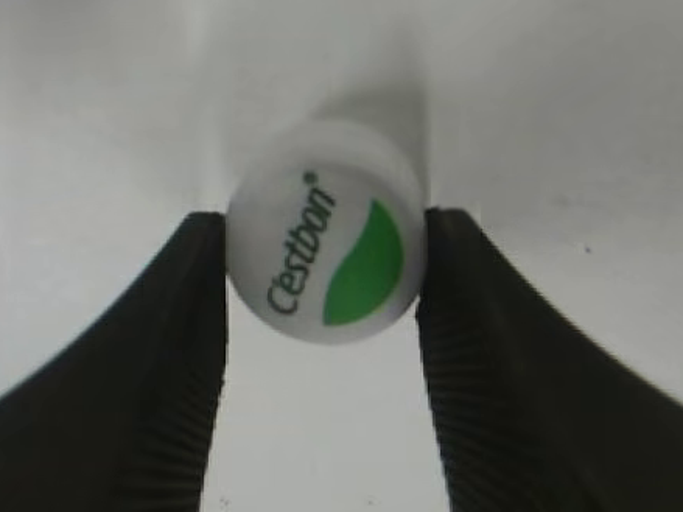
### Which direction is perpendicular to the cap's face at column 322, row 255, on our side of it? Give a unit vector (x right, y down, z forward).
x=-0.13, y=0.32, z=-0.94

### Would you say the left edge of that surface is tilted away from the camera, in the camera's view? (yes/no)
yes

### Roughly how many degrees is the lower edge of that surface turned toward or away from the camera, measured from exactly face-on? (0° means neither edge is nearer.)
19 degrees away from the camera

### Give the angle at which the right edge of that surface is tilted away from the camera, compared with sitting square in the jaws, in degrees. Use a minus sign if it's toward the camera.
-10

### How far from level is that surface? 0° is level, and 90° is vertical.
11 degrees

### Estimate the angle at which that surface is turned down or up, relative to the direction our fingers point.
17 degrees up

